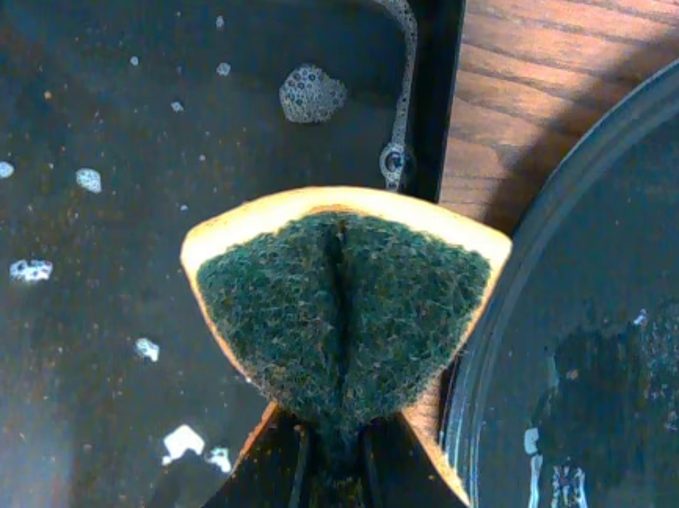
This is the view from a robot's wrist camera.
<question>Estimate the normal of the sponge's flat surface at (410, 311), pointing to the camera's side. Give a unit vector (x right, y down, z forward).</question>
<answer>(-0.01, -0.12, -0.99)</answer>
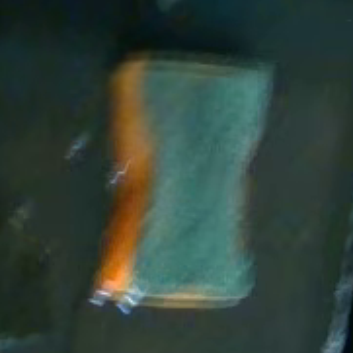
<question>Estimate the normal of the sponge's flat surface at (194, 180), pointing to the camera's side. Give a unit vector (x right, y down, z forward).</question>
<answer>(0.24, 0.00, -0.97)</answer>
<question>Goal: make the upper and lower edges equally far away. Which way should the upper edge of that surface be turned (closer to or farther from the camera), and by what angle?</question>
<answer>turn it farther from the camera by 1 deg</answer>
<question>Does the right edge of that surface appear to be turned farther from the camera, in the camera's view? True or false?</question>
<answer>true</answer>
